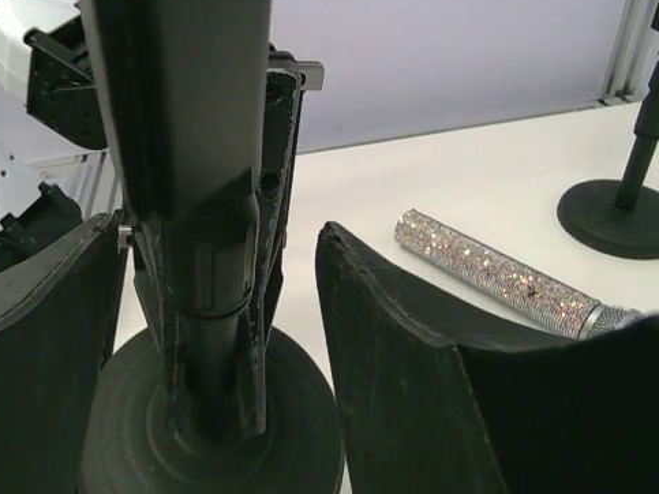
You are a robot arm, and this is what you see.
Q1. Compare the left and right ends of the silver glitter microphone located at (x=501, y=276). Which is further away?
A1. Left.

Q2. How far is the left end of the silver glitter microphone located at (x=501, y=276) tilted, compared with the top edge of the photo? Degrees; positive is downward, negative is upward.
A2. -28

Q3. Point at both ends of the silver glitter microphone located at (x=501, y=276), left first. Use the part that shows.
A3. (x=398, y=222) and (x=629, y=343)

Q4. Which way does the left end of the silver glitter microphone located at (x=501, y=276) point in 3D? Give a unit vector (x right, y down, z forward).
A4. (-0.70, -0.45, 0.55)

